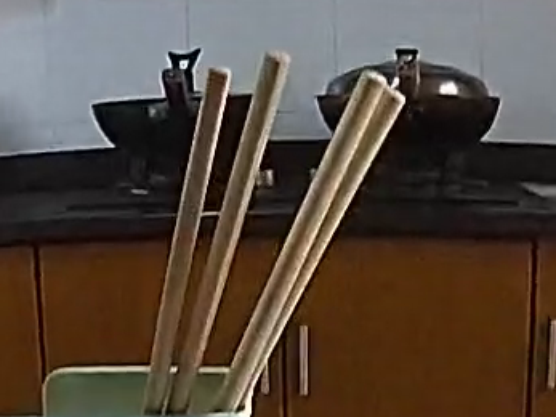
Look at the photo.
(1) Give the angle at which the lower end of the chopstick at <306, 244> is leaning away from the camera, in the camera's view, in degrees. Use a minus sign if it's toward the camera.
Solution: 15
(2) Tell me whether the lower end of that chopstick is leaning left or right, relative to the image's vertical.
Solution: left
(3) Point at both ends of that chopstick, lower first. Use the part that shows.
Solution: <227, 408> and <386, 81>
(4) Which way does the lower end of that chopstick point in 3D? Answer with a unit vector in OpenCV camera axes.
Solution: (-0.41, 0.88, 0.23)
